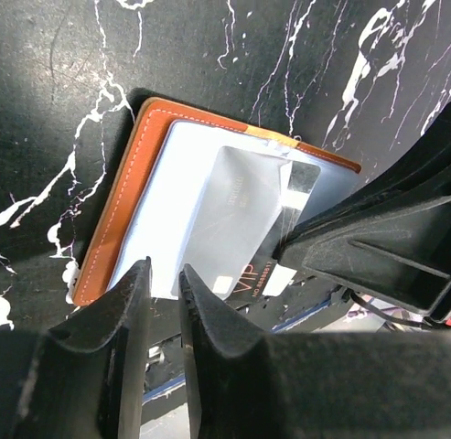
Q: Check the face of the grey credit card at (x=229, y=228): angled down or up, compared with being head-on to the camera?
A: down
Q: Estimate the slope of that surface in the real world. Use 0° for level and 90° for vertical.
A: 28 deg
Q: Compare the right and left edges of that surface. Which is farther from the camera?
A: the right edge
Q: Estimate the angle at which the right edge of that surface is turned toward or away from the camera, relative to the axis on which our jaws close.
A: 8 deg away from the camera
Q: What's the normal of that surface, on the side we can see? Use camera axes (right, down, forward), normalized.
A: x=0.26, y=0.48, z=-0.84
